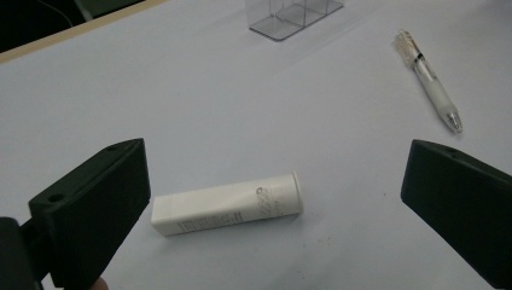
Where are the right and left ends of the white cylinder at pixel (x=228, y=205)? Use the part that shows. (x=300, y=192) and (x=151, y=219)
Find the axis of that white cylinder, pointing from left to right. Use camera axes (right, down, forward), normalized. [0.98, -0.19, -0.06]
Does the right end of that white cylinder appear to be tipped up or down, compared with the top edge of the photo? up
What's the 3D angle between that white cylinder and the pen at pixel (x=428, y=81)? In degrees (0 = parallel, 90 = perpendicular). 82°
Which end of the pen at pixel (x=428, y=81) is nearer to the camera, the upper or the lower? the lower end
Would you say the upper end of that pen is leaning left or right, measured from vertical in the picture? left
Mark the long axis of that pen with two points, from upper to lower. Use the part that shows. (x=397, y=32) and (x=461, y=131)
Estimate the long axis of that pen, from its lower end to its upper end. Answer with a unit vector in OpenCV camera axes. [0.04, -0.76, 0.65]
